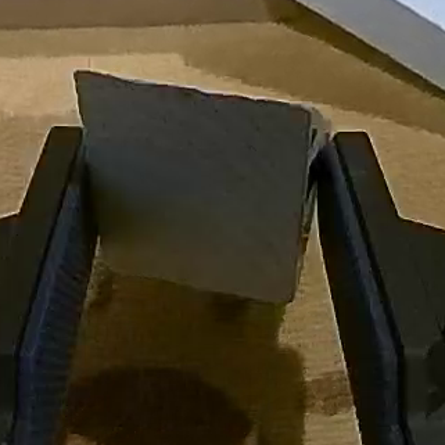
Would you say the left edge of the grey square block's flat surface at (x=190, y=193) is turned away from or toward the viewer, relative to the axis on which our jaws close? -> Away from the viewer.
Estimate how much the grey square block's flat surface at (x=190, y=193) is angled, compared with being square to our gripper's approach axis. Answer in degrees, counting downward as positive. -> 9
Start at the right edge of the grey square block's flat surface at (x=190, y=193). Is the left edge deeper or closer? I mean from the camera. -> Deeper.
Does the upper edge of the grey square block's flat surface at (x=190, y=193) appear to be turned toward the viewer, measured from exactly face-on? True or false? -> True.
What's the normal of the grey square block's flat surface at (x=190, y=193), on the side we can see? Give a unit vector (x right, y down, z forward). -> x=-0.12, y=0.68, z=-0.72
